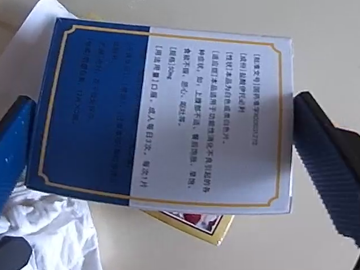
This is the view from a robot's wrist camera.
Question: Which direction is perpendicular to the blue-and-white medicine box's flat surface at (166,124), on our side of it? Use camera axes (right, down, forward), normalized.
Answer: x=0.04, y=-0.14, z=-0.99

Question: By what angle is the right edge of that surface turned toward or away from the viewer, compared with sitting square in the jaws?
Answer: 0°

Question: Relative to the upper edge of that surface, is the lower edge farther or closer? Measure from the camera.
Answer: closer

